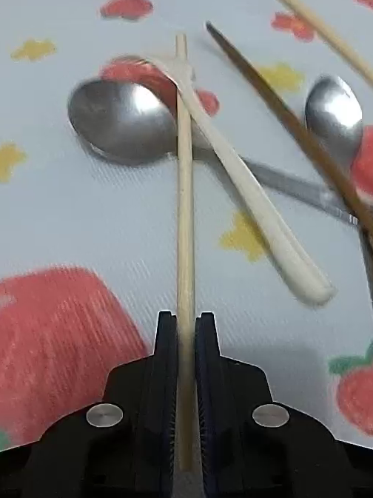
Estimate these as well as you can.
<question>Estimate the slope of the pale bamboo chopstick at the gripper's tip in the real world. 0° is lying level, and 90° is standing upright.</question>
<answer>2 degrees</answer>
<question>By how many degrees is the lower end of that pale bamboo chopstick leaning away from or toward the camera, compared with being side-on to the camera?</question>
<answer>38 degrees toward the camera</answer>
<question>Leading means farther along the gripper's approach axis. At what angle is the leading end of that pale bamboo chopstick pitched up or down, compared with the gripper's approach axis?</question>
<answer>35 degrees up</answer>
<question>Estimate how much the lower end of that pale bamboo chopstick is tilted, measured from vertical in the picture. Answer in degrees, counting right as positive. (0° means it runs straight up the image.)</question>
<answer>0</answer>
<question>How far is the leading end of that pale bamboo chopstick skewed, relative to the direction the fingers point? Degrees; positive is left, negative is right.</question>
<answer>0</answer>
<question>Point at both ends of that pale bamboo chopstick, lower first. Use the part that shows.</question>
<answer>(186,471) and (185,91)</answer>
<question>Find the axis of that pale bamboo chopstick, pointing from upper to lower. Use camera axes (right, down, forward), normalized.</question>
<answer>[0.00, 0.82, -0.57]</answer>
